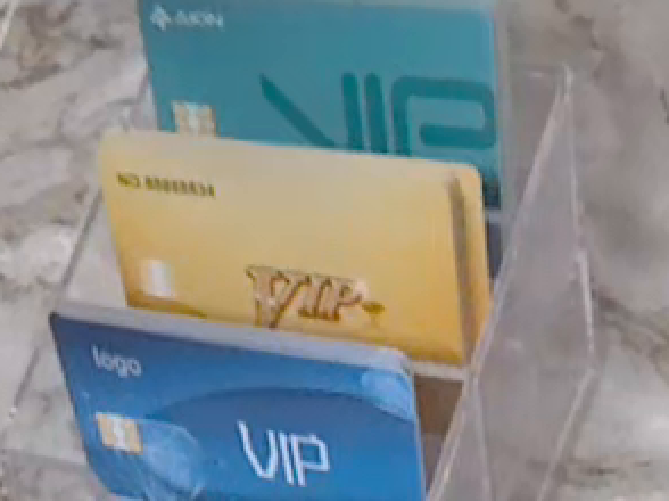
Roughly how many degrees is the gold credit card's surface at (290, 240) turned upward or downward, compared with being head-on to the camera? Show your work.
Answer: Normal (right, down, forward): [-0.50, -0.03, -0.87]
Result: Upward by 2°
